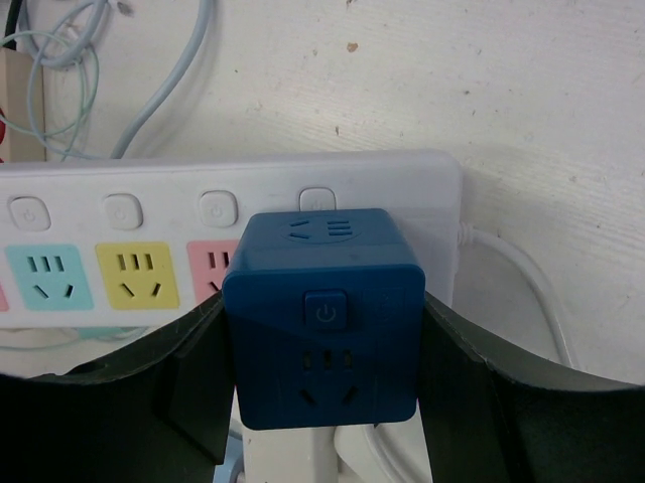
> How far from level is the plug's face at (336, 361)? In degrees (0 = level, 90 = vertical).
31 degrees.
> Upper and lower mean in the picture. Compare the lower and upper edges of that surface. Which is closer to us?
Upper.
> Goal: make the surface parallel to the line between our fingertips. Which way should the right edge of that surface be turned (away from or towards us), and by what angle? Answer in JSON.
{"turn": "towards", "degrees": 3}
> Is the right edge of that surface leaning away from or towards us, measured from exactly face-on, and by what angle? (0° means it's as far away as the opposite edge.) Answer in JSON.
{"direction": "away", "degrees": 4}
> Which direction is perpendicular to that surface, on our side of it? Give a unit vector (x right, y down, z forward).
(0.02, 0.28, -0.96)
